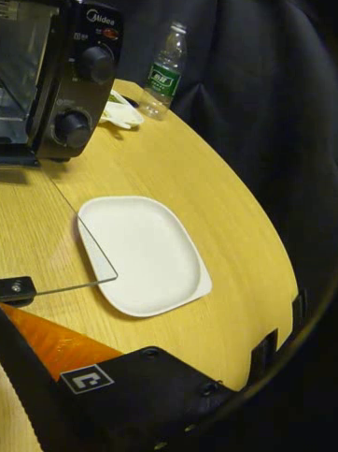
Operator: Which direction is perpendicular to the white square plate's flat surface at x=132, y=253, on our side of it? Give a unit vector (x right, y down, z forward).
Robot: [0.58, -0.58, -0.58]
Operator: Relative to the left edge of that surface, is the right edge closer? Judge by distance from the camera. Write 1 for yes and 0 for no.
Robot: 0
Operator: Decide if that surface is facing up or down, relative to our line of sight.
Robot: Up.
